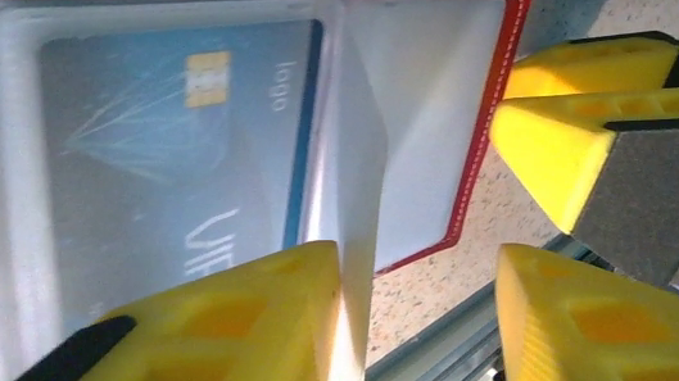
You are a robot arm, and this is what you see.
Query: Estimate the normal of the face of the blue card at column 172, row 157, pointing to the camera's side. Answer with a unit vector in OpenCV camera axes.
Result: (0.61, 0.49, -0.63)
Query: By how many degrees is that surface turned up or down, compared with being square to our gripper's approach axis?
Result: Down by 4 degrees.
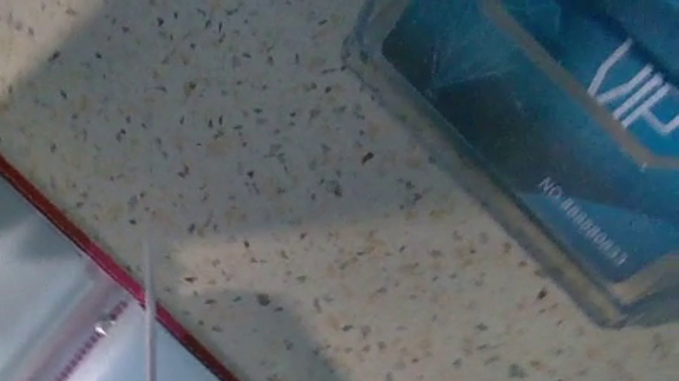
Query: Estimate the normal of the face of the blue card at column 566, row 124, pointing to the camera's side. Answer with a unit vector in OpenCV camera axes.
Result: (-0.55, 0.28, -0.78)
